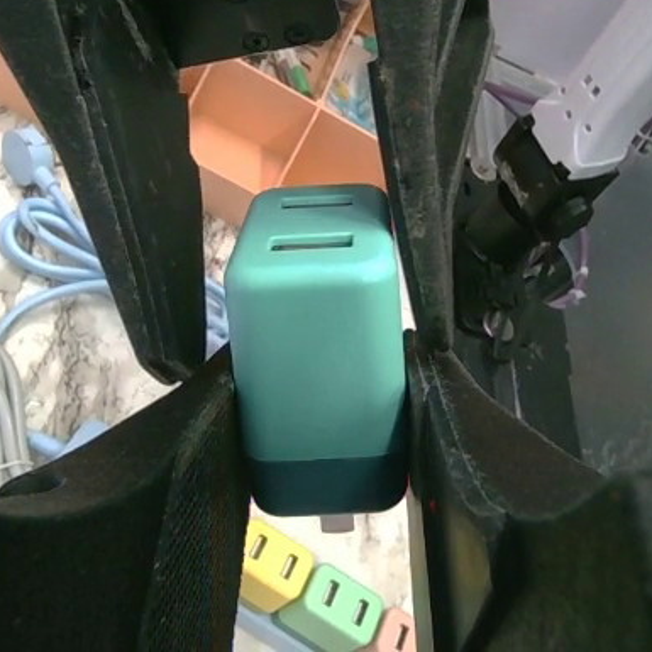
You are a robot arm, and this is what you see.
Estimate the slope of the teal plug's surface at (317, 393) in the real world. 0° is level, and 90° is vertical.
62°
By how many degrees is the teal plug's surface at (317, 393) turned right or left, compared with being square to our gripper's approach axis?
Left by 2°
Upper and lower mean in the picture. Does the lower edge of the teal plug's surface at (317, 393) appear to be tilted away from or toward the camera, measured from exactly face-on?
Away
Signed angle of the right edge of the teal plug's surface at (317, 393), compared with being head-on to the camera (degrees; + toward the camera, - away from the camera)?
5
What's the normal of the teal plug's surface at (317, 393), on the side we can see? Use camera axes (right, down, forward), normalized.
[-0.07, 0.45, -0.89]
